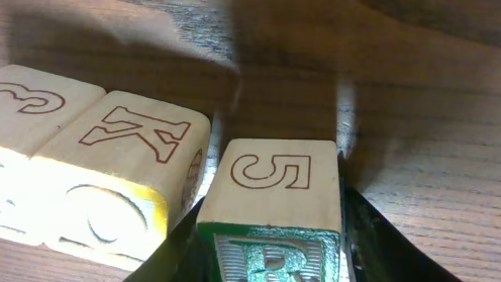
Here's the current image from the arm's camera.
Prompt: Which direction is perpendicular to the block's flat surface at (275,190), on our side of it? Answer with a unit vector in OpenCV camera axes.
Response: x=-0.05, y=-0.78, z=-0.63

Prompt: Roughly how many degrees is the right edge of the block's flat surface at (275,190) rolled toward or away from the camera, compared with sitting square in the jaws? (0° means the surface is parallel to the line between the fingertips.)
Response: Toward the camera by 1°

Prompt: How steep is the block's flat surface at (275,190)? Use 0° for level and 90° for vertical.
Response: 86°

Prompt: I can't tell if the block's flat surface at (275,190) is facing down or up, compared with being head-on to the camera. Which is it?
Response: Up

